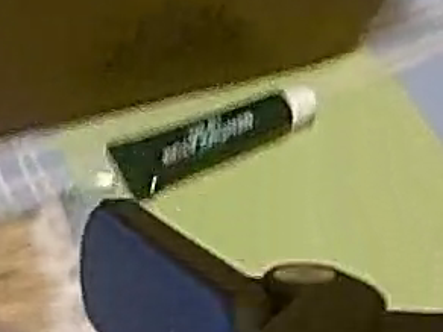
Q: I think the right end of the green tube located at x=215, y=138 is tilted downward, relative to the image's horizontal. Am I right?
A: Nope.
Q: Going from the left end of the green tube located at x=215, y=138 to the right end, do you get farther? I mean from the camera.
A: Yep.
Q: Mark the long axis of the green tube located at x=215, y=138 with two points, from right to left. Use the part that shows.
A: x=315, y=97 and x=113, y=177
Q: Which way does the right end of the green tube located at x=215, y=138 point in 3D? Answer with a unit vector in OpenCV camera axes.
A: [0.86, -0.33, 0.39]
